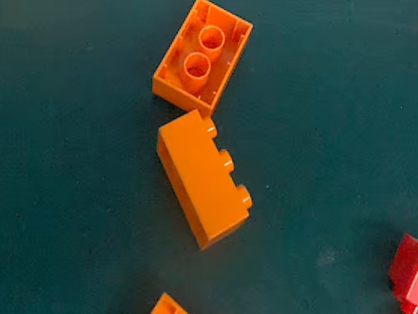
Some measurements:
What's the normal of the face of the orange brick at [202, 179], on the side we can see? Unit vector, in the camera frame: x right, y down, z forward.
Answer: [0.12, -0.23, -0.97]
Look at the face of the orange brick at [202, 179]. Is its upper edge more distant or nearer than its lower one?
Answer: more distant
